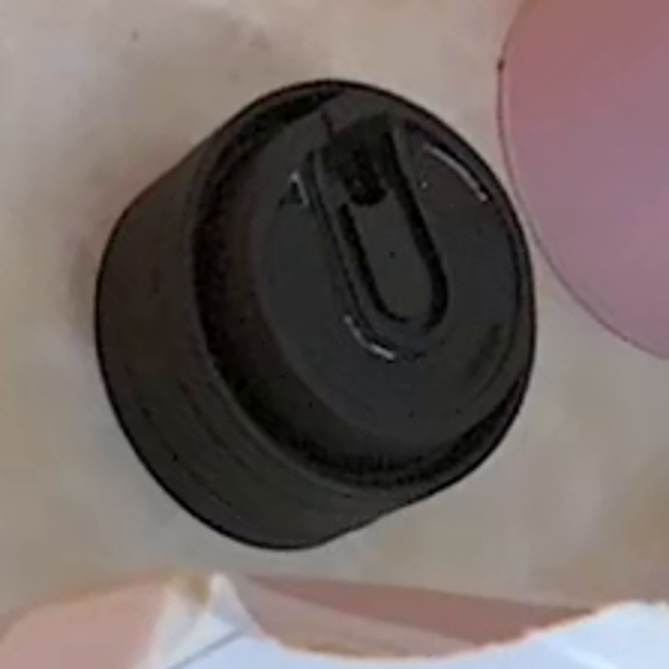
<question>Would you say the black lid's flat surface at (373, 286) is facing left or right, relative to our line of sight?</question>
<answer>right</answer>
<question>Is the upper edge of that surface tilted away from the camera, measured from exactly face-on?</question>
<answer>yes</answer>
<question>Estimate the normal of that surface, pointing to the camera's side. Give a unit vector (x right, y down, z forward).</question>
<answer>(0.56, -0.31, -0.77)</answer>
